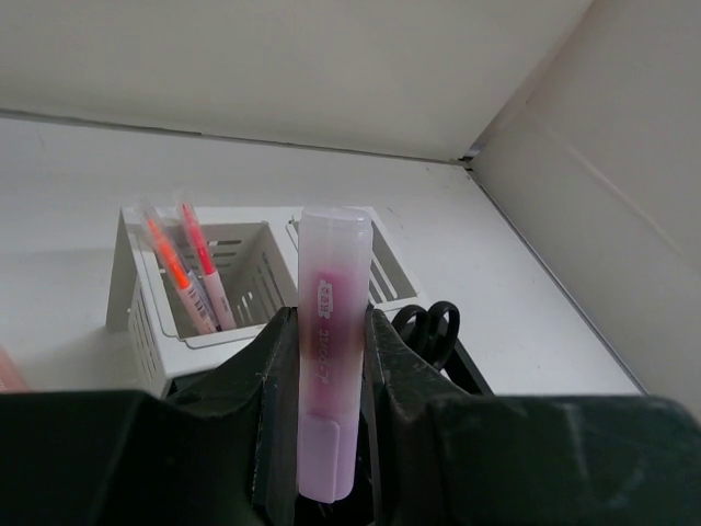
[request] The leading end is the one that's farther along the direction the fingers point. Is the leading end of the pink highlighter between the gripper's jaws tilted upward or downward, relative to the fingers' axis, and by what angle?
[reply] 58° up
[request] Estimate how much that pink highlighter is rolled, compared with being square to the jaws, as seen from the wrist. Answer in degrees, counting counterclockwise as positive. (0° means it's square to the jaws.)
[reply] -3
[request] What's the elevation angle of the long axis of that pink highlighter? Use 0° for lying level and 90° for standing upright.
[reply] 54°
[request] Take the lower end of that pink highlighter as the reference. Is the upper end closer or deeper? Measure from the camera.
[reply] Closer
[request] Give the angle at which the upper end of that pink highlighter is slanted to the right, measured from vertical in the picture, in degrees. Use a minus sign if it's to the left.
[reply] 2
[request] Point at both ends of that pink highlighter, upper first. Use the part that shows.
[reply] (335, 207) and (326, 502)
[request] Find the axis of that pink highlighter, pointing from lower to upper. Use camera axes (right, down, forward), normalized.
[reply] x=0.04, y=-0.95, z=-0.31
